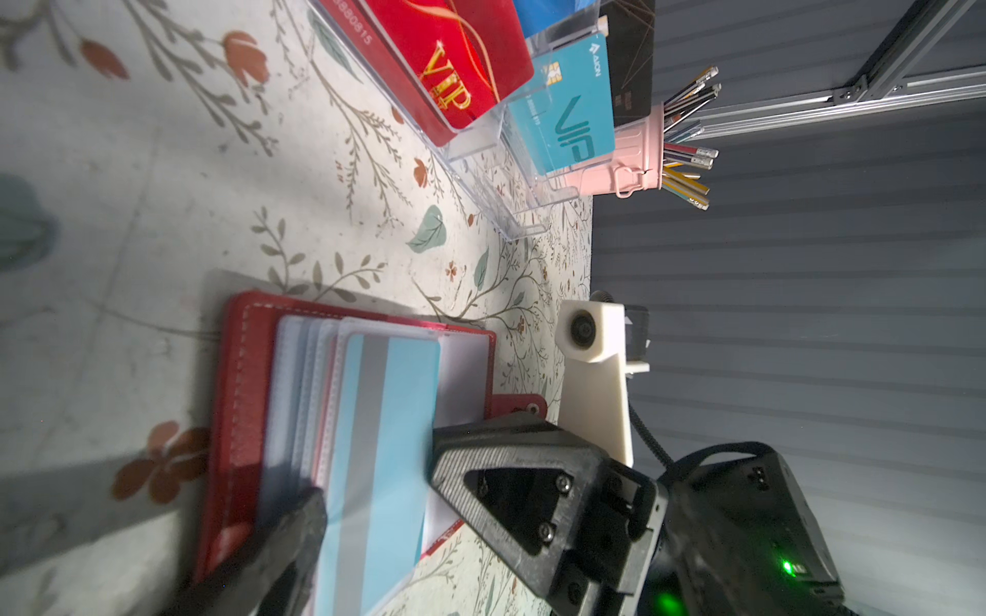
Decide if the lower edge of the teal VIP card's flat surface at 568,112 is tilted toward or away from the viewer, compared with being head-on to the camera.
away from the viewer

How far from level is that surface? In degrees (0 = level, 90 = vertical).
78 degrees

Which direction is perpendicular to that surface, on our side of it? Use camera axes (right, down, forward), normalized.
x=0.09, y=0.96, z=-0.28

